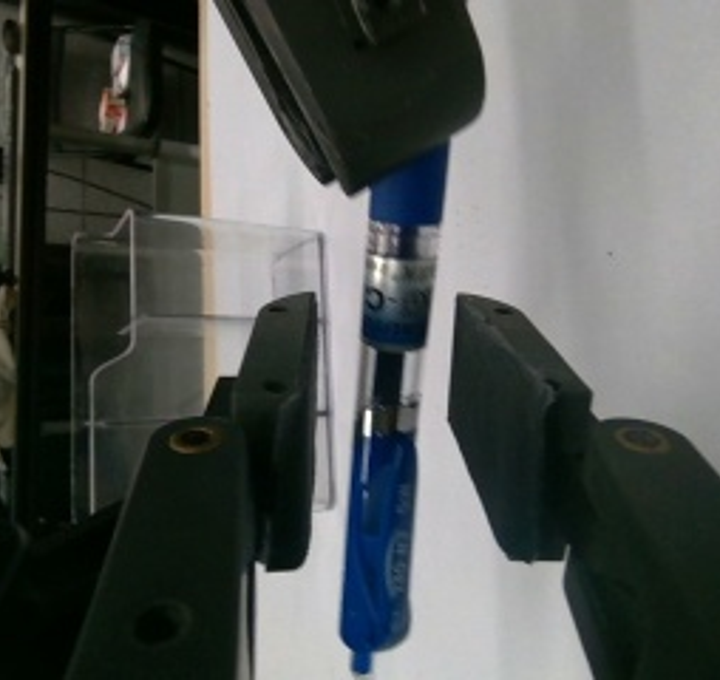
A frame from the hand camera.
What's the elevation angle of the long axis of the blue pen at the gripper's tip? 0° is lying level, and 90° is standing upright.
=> 7 degrees
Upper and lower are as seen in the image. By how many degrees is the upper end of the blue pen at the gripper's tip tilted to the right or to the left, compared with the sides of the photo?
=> 4 degrees to the right
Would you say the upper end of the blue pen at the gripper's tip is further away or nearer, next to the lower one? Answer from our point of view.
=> nearer
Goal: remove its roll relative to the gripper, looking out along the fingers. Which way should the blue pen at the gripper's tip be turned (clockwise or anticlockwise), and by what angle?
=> turn it 3 degrees anticlockwise
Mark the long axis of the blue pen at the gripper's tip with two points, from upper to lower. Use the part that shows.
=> 408,143 and 367,676
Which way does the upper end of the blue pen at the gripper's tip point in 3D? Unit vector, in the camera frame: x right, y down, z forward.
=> [0.06, -0.95, -0.30]
